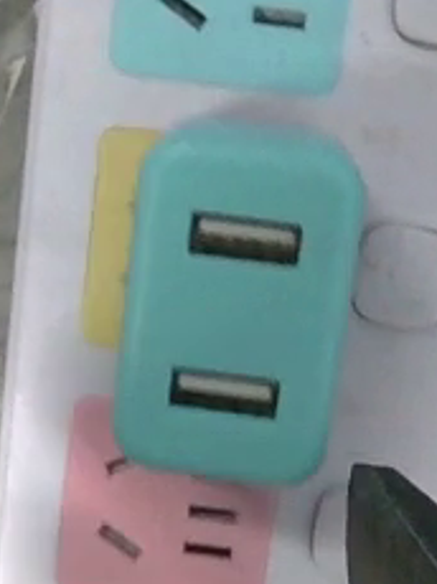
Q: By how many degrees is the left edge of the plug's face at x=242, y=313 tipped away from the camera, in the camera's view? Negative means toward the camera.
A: 2
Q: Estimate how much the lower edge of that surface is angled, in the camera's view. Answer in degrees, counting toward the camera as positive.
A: -9
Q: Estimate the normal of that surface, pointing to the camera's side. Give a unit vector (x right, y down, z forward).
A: x=-0.05, y=0.14, z=-0.99
